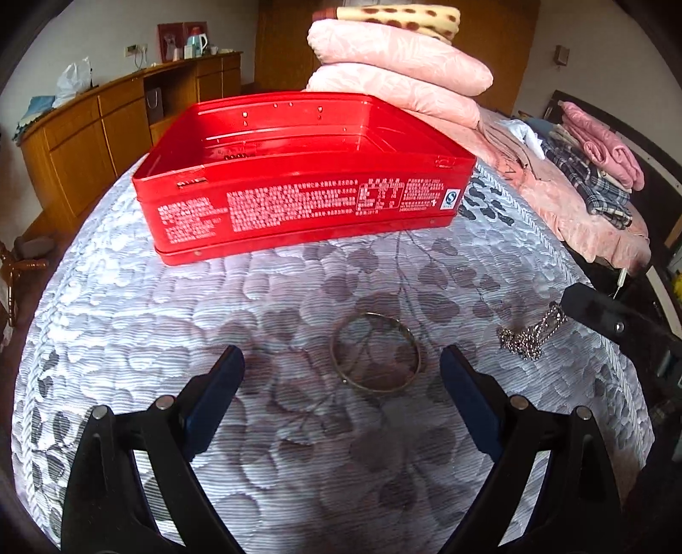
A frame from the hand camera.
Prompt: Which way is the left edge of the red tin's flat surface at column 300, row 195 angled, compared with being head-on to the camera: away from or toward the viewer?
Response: Toward the viewer.

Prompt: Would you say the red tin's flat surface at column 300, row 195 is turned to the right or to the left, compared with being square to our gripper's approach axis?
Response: To the right.

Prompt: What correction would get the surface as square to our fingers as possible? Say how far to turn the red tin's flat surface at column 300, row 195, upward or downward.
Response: Turn it upward by 36°.

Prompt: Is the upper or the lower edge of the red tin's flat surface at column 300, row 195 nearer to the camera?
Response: The upper edge.

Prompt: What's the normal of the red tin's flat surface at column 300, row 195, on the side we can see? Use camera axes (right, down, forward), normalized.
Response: [0.32, 0.73, -0.60]

